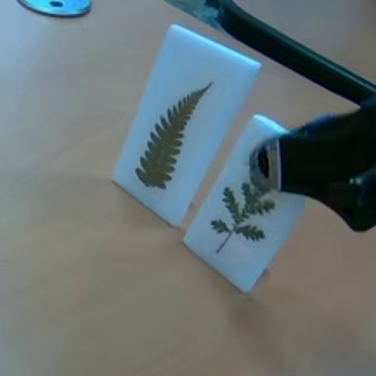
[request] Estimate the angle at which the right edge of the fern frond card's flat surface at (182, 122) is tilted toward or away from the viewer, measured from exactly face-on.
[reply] 29° toward the viewer
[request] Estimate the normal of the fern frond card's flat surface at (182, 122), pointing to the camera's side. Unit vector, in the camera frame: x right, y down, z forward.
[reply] (-0.47, 0.08, -0.88)
